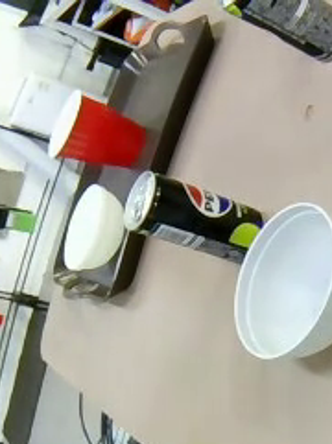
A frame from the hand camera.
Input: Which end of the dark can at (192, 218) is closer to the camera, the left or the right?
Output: left
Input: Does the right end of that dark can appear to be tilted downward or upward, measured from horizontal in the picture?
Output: down
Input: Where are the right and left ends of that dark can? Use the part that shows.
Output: (256, 240) and (128, 197)
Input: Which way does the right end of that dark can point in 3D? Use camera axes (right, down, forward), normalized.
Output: (0.88, 0.30, 0.36)
